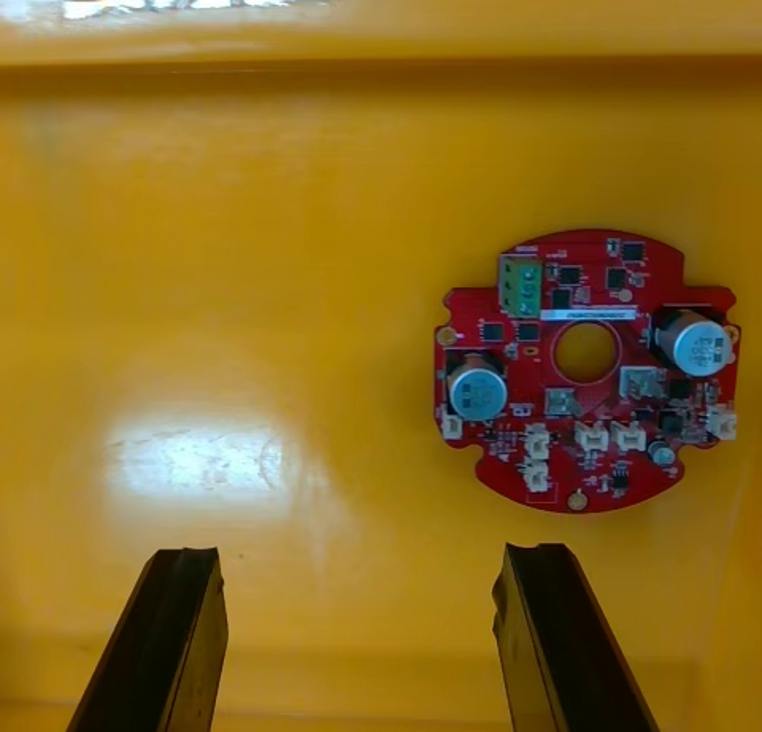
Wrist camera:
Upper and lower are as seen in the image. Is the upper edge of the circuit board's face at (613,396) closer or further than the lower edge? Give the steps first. Normal (right, down, forward): [-0.04, 0.32, -0.95]
Result: Closer.
